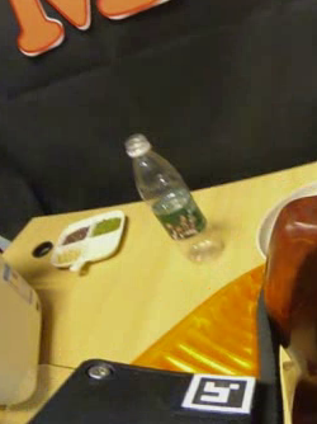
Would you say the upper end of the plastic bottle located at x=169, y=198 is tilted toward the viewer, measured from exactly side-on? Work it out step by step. Ends: upper x=129, y=137; lower x=212, y=258
Axis, lower to upper (right, down, forward): [-0.49, -0.80, -0.34]
Result: Yep.
